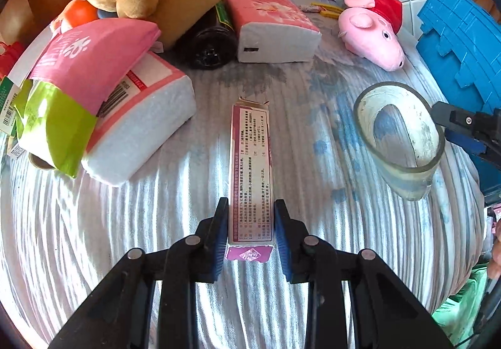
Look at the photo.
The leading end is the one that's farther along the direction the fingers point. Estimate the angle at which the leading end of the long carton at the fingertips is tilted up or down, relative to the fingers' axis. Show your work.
Ends: upper x=249, y=98; lower x=252, y=244
Axis, lower to upper (right, down, forward): (-0.02, -0.93, 0.37)
Fingers: (-0.01, -0.36, 0.93)
Result: up by 47°

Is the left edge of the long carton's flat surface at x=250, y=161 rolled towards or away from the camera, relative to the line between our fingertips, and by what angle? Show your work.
Normal (right, down, forward): (0.22, -0.38, -0.90)
Line between the fingertips: (1.00, 0.00, 0.02)
Result: towards the camera by 11°

